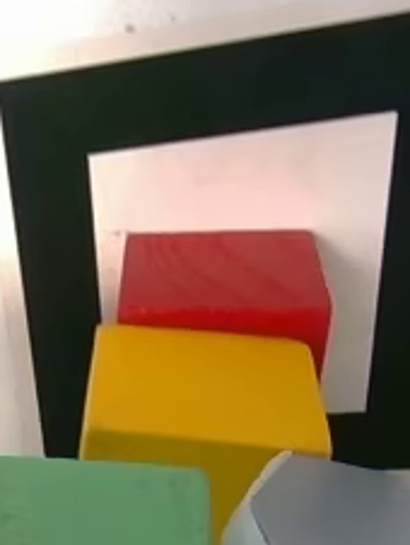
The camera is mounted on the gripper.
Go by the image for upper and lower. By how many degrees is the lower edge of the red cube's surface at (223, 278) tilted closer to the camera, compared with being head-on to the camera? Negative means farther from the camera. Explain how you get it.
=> Normal (right, down, forward): x=0.05, y=-0.90, z=-0.43
Result: 64
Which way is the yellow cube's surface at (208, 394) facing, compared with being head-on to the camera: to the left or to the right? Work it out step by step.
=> Normal (right, down, forward): x=0.12, y=-0.91, z=-0.40
Result: to the right
